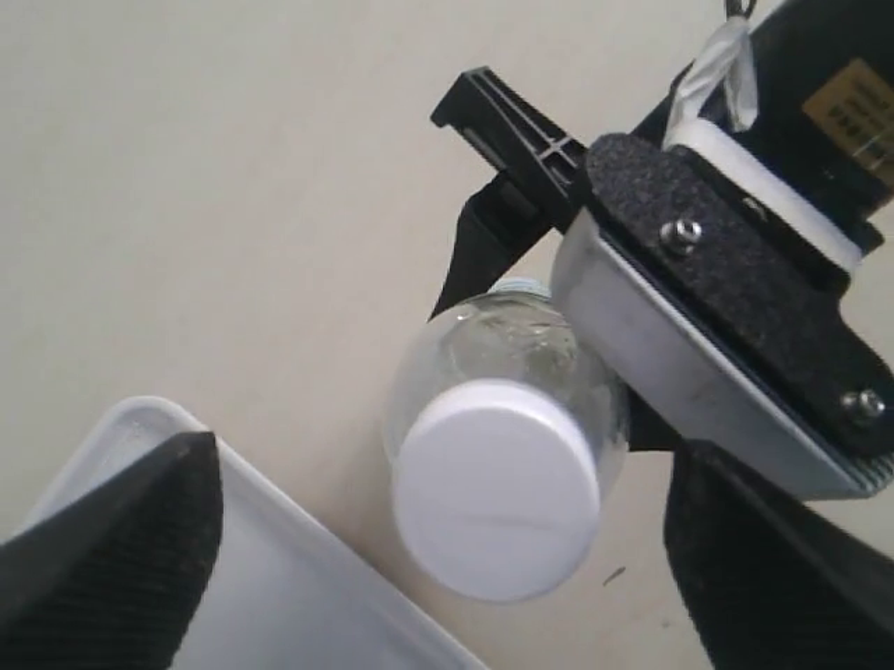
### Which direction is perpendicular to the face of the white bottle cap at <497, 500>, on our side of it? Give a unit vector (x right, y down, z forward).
x=-0.03, y=-0.10, z=-0.99

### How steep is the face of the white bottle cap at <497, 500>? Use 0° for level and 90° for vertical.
3 degrees

